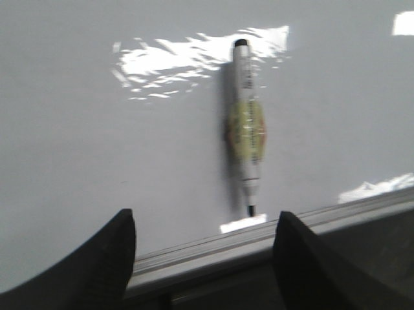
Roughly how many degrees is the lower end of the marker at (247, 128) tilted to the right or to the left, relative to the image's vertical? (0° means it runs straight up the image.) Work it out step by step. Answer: Ends: lower (254, 215); upper (240, 39)
Result: Right by 5°.
